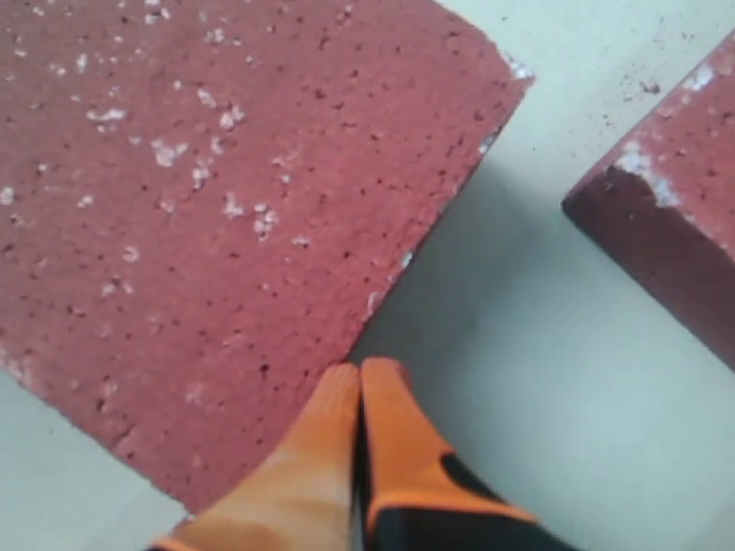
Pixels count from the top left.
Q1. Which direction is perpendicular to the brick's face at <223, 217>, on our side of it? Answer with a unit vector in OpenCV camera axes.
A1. x=-0.03, y=-0.09, z=-1.00

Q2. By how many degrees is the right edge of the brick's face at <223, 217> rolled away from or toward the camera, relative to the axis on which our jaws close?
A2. toward the camera by 3°

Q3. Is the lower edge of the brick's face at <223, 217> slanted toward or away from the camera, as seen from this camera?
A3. toward the camera

